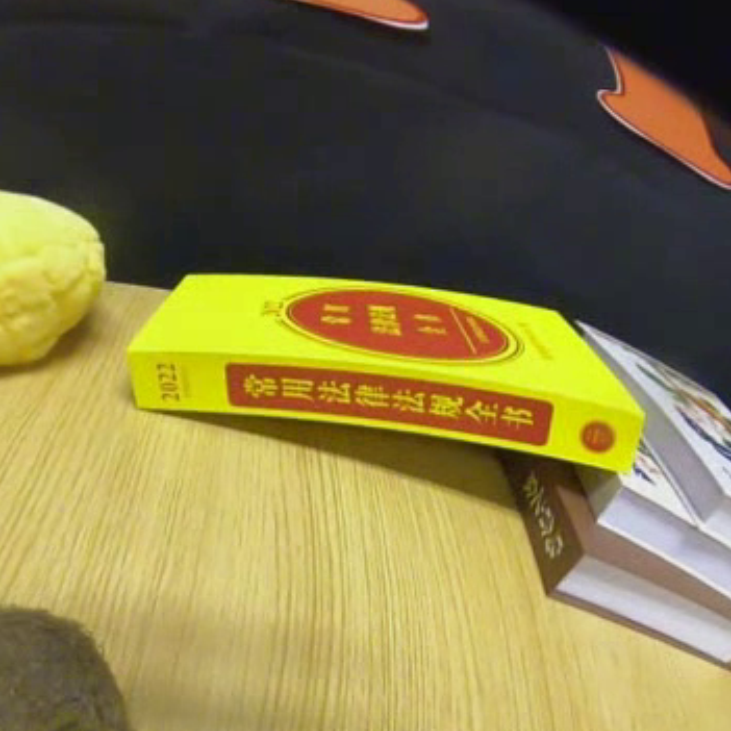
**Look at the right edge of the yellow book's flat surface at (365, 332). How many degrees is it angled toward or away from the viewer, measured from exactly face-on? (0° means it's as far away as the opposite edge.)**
6° away

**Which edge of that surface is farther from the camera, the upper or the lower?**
upper

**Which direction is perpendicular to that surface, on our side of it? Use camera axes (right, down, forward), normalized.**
(0.05, -0.91, -0.42)

